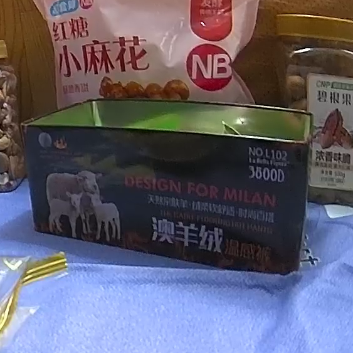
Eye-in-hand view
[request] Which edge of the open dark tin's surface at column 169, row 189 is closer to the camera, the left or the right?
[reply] The right edge
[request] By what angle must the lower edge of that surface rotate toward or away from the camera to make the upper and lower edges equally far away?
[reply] Turn it toward the camera by 18 degrees
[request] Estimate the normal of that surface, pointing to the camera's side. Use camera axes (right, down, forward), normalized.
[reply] x=-0.30, y=0.27, z=-0.92
